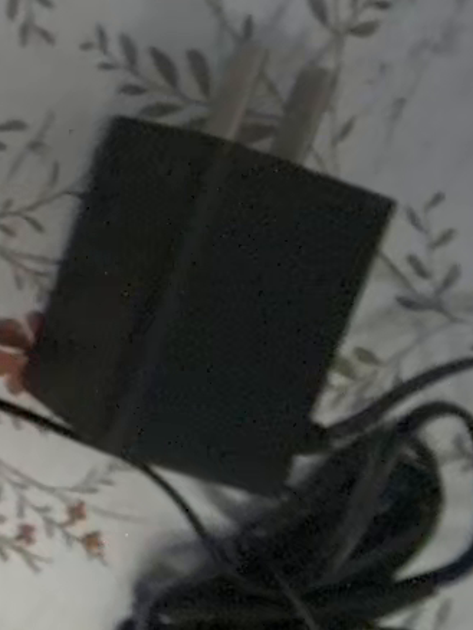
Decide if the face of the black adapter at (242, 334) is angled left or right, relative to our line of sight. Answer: Right
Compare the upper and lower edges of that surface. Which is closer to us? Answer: Upper
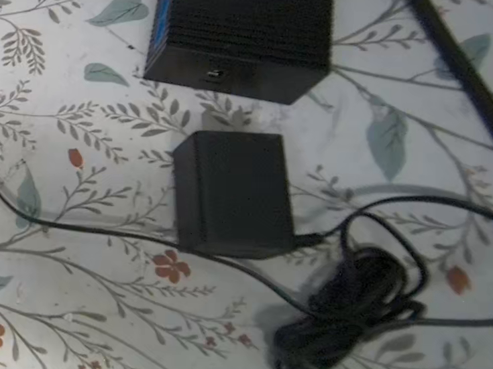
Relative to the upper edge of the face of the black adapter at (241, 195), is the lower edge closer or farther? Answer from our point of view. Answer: Closer
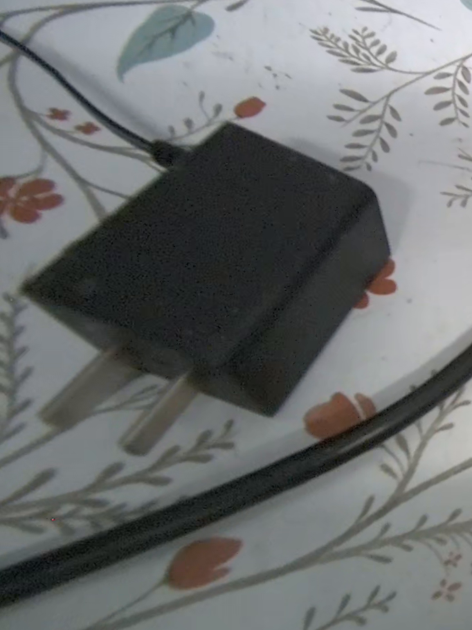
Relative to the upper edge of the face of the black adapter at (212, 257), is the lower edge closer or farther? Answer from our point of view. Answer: Closer
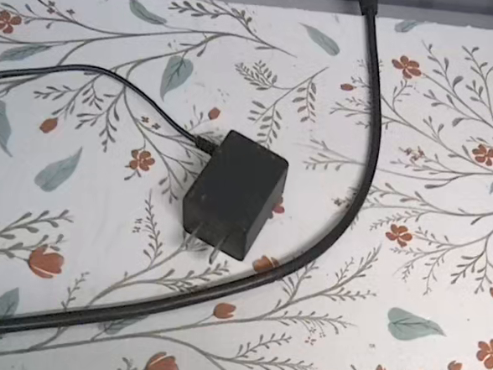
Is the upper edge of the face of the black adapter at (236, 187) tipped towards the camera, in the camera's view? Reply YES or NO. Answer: NO
